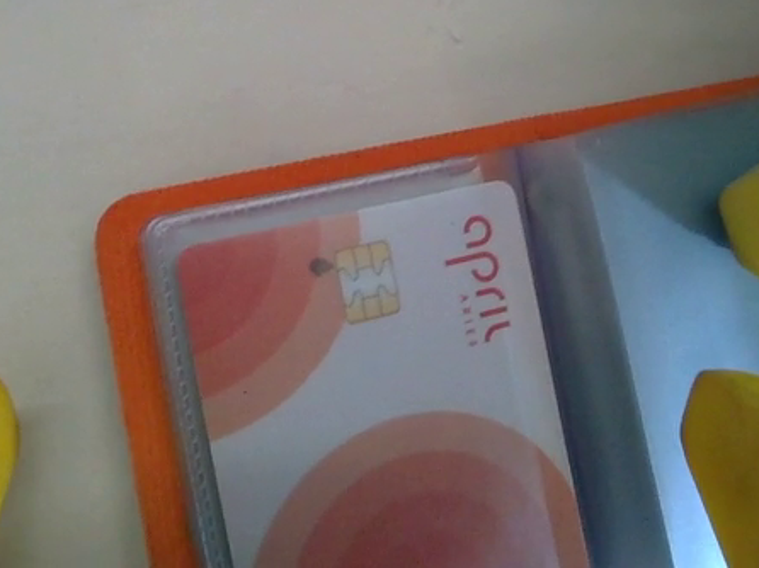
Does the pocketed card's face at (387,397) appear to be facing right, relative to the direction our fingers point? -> yes
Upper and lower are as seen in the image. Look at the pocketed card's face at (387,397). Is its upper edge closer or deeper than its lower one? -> closer
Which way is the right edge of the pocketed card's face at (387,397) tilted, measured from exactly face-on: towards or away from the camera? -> away
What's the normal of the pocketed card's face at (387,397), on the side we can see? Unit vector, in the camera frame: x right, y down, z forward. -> x=0.23, y=0.09, z=-0.97
